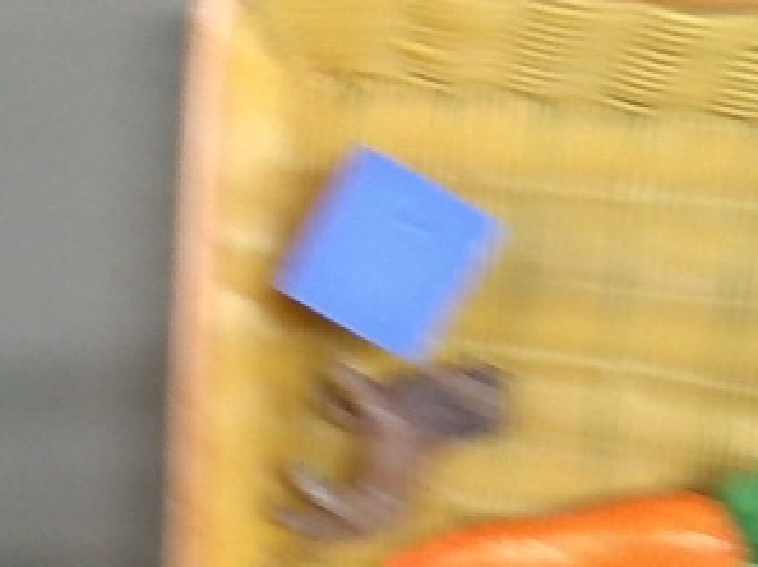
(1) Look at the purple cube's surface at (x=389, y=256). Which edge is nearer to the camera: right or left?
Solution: the left edge
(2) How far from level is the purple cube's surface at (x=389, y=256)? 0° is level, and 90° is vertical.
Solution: 5°
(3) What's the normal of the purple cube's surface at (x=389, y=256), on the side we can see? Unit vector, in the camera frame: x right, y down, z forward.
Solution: (0.14, 0.05, -0.99)
